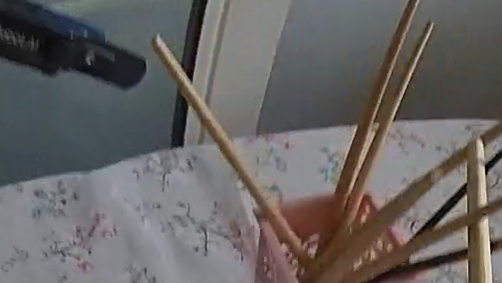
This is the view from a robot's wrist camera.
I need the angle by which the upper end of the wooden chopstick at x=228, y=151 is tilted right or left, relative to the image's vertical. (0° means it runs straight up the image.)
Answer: left by 34°
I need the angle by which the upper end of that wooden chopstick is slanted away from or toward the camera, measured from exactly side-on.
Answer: toward by 28°
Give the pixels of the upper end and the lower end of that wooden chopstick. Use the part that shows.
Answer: x=154, y=37 and x=307, y=265
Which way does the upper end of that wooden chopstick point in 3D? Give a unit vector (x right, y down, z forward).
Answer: (-0.49, -0.75, -0.45)
